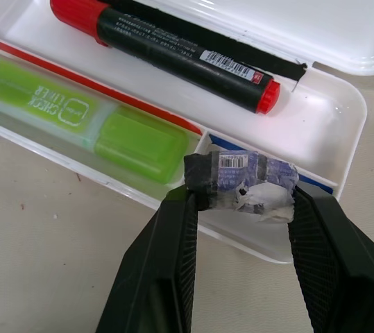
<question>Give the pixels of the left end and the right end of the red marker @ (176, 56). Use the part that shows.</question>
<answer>(50, 0) and (276, 101)</answer>
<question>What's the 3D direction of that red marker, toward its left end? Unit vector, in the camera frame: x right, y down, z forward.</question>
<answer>[-0.87, -0.44, 0.22]</answer>
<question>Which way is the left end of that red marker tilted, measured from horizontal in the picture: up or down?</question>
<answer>Up</answer>
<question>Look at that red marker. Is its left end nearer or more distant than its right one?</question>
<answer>More distant</answer>
